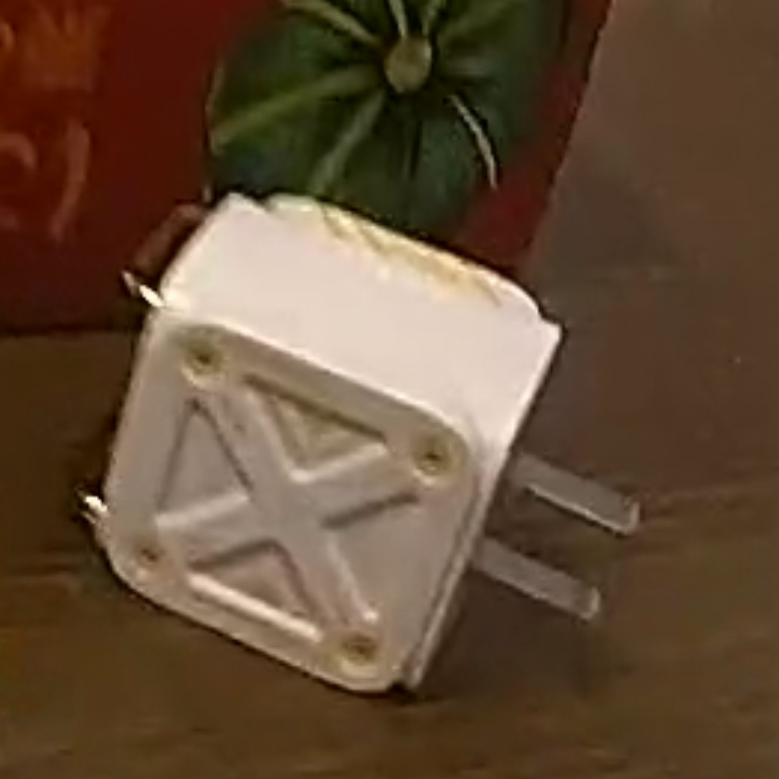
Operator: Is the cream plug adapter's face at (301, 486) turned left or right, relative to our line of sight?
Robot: left
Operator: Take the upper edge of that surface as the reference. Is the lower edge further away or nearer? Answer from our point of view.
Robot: further away
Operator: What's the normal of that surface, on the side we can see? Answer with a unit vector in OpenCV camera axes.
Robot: (-0.26, 0.47, -0.84)
